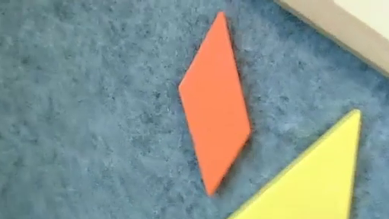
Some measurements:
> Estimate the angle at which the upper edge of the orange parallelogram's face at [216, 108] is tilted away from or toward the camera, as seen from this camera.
Toward by 7 degrees.
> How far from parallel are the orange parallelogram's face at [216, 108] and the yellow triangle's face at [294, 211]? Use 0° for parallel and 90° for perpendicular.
4 degrees.
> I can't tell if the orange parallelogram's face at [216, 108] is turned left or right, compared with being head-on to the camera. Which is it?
Left.
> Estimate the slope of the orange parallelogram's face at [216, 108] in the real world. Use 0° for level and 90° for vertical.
3 degrees.
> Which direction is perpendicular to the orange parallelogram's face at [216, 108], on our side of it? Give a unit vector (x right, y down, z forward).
[-0.21, 0.13, -0.97]
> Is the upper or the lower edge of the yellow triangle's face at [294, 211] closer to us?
Upper.
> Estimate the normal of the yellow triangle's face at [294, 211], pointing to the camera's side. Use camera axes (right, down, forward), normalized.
[-0.23, 0.18, -0.95]
